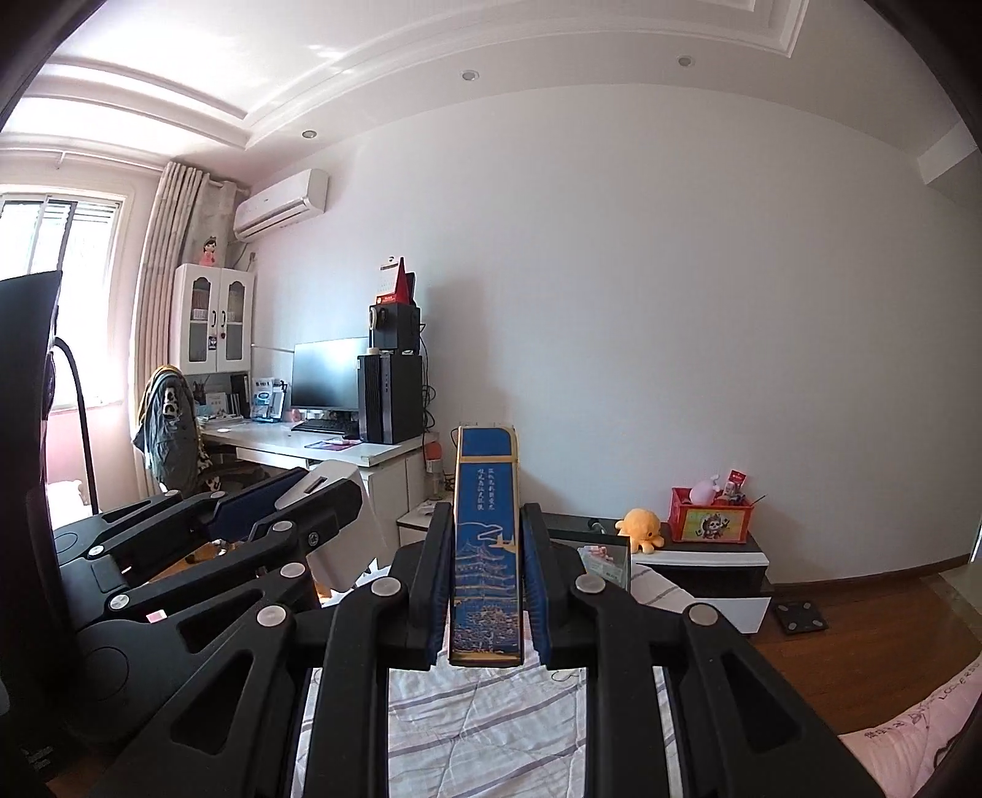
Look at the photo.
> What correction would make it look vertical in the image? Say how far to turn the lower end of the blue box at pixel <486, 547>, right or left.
0°
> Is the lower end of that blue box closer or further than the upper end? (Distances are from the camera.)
closer
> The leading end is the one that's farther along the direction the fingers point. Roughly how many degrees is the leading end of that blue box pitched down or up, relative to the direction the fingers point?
35° up
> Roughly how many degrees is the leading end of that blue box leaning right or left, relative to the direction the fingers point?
0°
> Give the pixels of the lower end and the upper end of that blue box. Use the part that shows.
<487, 666> and <485, 426>
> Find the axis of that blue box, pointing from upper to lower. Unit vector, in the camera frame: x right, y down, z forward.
[0.01, 0.72, -0.69]
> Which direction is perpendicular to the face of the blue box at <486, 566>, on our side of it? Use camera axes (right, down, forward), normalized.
[0.00, -0.69, -0.72]
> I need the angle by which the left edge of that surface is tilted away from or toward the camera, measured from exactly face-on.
1° away
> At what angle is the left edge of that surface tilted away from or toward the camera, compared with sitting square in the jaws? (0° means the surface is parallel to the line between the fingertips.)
1° away
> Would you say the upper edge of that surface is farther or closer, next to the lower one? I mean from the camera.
farther
